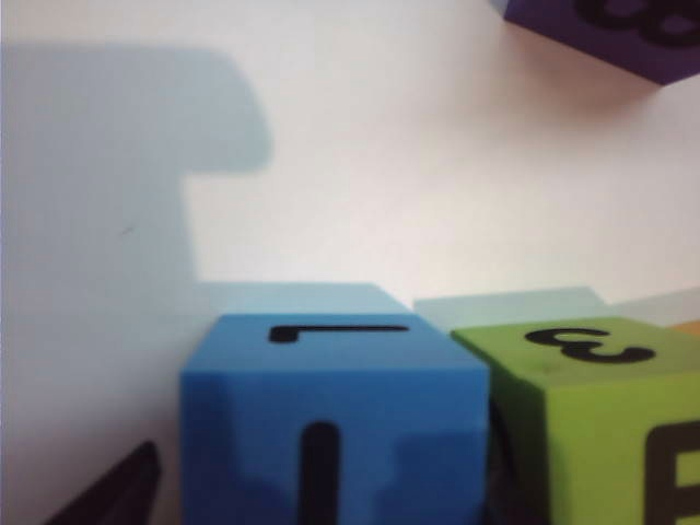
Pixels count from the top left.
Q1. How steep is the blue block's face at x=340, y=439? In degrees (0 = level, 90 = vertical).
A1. 1 degree.

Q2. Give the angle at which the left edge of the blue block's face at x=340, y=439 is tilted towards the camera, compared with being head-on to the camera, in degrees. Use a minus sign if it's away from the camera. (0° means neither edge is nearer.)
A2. 5

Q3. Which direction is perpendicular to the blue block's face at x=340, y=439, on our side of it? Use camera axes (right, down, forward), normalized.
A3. x=0.09, y=0.07, z=-0.99

